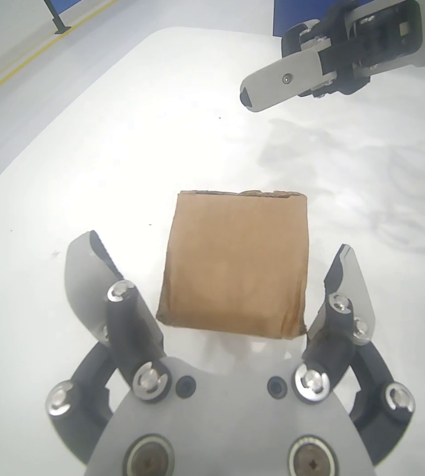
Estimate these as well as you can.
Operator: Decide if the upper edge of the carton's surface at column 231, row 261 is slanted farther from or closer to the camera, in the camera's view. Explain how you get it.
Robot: Normal (right, down, forward): x=-0.19, y=-0.35, z=-0.92
Result: Farther from the camera
